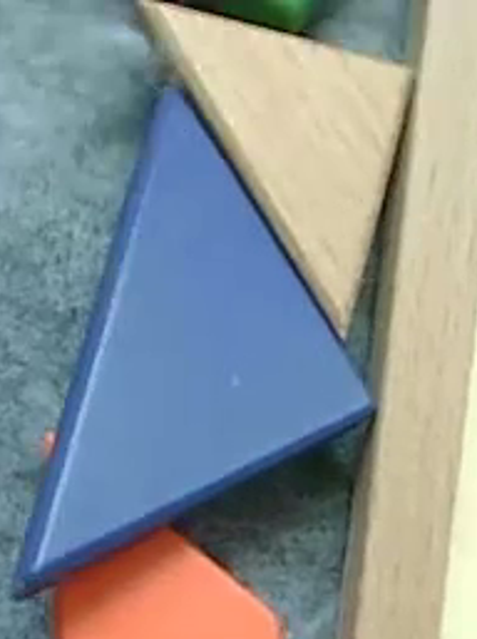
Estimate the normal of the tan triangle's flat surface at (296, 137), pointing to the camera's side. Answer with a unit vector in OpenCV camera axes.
[0.19, -0.32, -0.93]

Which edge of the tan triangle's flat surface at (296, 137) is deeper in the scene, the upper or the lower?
Upper

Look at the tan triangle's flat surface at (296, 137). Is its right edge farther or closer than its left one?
Farther

